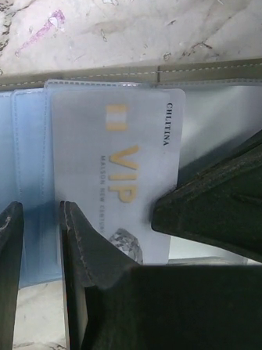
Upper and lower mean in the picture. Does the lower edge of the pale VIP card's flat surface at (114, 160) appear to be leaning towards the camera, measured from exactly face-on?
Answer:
no
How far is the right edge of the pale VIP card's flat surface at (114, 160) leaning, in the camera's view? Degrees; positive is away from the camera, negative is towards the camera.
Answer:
13
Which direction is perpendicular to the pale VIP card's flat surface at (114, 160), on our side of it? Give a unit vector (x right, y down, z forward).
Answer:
[0.25, 0.33, -0.91]
